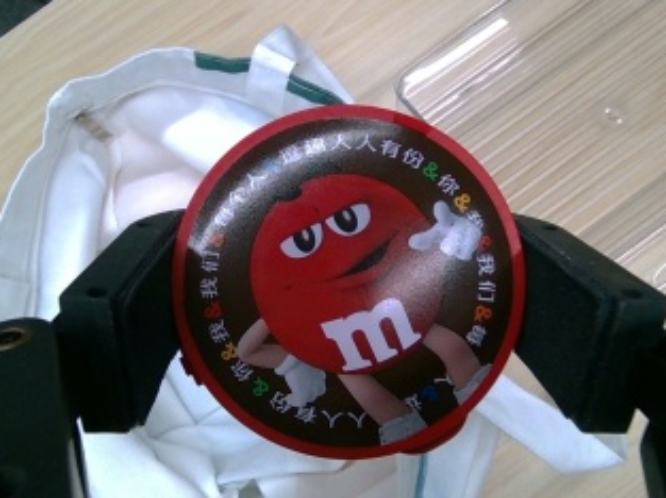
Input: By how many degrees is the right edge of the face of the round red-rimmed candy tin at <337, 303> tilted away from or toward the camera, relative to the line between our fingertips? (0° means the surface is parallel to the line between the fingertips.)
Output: Toward the camera by 2°.
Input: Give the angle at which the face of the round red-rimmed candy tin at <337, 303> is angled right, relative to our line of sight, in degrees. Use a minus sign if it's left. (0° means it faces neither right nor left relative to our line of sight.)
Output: 1
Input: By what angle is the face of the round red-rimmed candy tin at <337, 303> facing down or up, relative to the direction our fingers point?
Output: Up by 19°.
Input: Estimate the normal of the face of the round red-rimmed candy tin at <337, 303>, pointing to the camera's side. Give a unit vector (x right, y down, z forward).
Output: (0.02, 0.00, -1.00)
